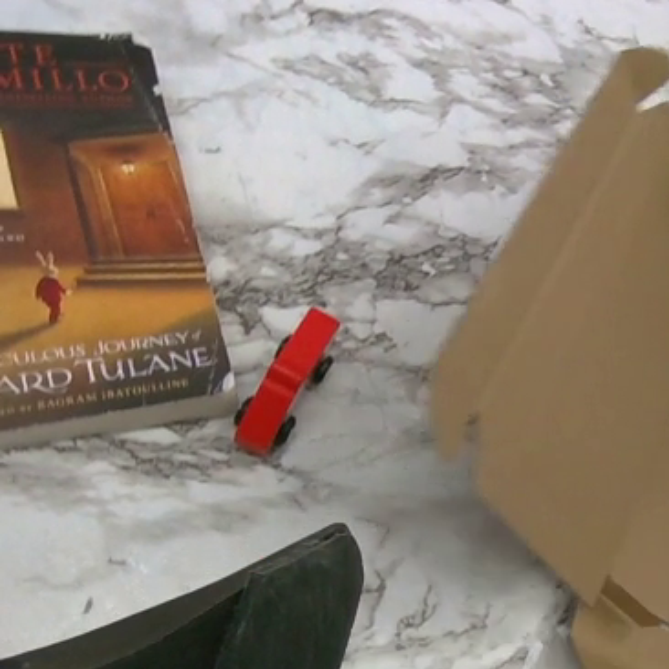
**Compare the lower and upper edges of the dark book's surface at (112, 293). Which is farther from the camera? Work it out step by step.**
Normal (right, down, forward): [0.11, -0.45, -0.89]
Result: Upper.

